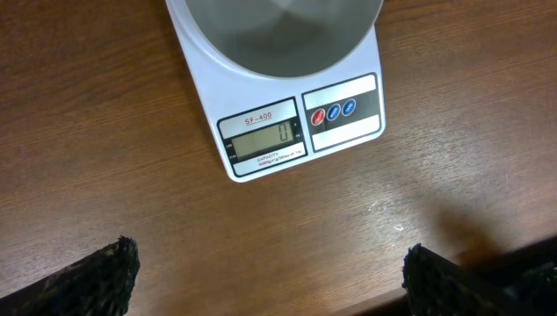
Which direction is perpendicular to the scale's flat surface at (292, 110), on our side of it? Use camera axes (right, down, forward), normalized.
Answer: x=0.20, y=0.36, z=-0.91
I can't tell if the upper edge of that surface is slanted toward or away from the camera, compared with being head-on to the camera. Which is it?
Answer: toward
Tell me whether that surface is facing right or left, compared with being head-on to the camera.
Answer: right
